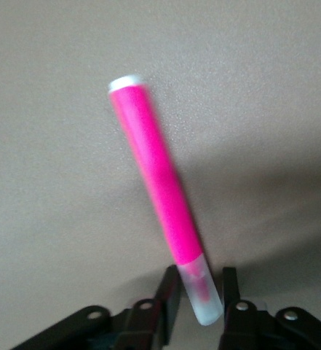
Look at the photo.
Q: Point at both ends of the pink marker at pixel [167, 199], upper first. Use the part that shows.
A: [122, 77] and [214, 322]
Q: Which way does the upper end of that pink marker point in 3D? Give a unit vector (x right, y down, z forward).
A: x=-0.34, y=-0.94, z=0.00
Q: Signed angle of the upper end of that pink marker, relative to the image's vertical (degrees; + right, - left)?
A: -21
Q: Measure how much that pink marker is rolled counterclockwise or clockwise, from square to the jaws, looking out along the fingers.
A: 19 degrees counterclockwise
